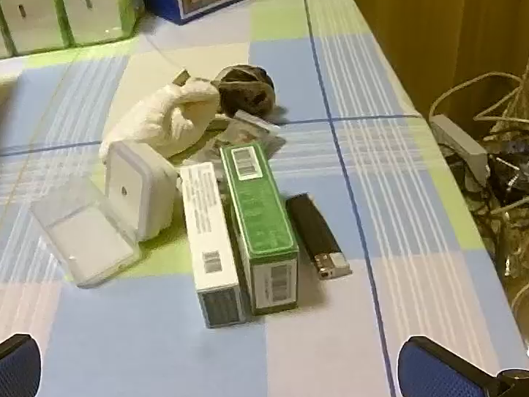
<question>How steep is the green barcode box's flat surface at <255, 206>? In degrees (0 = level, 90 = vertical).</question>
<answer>2°</answer>
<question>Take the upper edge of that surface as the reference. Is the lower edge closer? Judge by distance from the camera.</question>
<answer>Yes</answer>
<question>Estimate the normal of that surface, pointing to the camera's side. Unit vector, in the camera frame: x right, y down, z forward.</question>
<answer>[-0.07, -0.75, -0.66]</answer>
